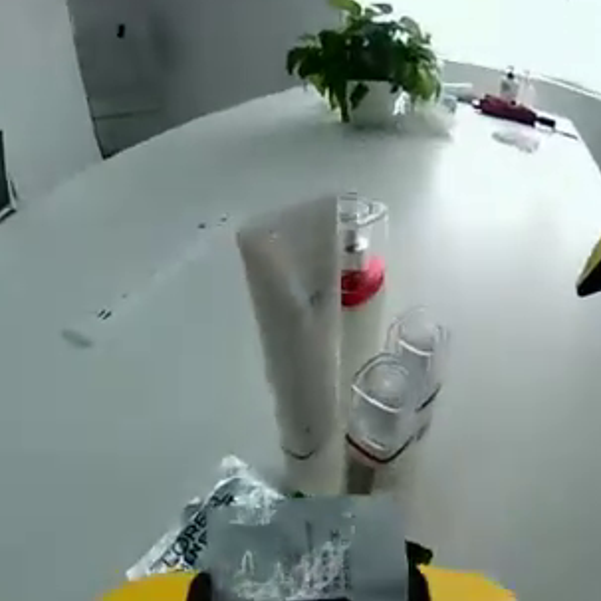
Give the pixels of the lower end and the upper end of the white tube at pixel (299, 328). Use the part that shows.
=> (312, 456) and (285, 200)
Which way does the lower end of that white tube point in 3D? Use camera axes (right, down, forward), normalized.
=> x=0.08, y=0.84, z=0.54
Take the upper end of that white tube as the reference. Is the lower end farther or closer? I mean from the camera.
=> farther
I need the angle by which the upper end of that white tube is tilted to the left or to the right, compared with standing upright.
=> 1° left
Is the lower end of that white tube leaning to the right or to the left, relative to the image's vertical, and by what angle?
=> 6° right
